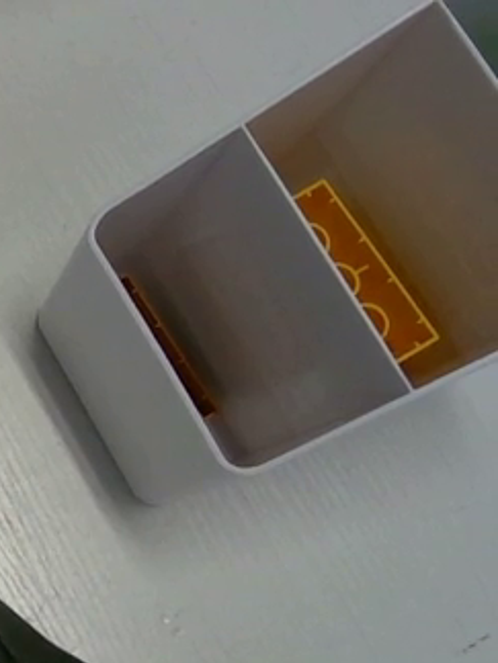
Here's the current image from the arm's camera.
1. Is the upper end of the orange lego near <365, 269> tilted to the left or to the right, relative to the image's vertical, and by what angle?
33° left.
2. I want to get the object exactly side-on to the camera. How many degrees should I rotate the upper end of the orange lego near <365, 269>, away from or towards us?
Turn it 5° towards us.
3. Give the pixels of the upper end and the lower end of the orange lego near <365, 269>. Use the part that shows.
<311, 186> and <421, 353>
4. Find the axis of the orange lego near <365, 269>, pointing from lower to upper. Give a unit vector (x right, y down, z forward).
x=-0.51, y=-0.85, z=0.09
